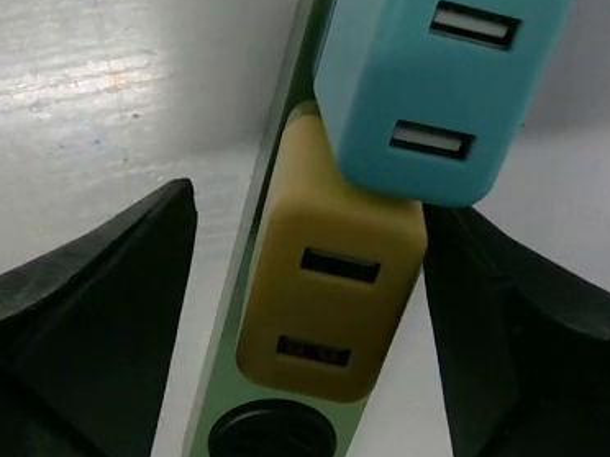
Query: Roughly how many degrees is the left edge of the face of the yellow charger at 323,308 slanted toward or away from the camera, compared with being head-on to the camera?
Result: away from the camera by 3 degrees
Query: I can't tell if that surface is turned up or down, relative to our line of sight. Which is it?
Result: down
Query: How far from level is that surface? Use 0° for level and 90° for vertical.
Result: 6 degrees
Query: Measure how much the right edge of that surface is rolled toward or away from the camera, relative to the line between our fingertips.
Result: toward the camera by 1 degree
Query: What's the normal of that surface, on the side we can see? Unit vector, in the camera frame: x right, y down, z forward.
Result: (-0.07, 0.54, -0.84)
